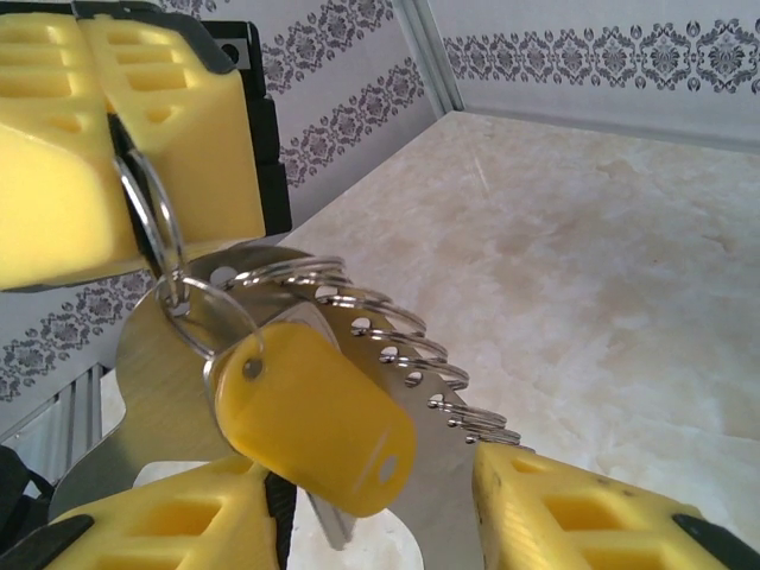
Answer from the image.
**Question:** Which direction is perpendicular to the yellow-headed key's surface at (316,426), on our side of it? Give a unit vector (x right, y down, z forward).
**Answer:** (0.56, -0.06, -0.83)

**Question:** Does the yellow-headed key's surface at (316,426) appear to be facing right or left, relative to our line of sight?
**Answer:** right

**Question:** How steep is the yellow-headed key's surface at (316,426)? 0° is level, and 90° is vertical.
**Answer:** 73°

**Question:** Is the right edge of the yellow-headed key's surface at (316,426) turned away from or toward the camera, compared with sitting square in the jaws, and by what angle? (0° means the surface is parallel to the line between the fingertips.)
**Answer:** away from the camera by 34°

